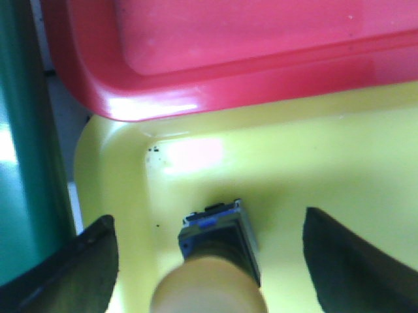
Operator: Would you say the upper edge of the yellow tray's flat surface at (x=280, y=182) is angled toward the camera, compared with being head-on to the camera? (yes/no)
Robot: yes
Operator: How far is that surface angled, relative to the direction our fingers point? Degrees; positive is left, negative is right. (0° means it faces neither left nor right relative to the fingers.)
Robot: 6
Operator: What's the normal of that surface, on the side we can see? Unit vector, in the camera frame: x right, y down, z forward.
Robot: (-0.10, 0.14, -0.99)
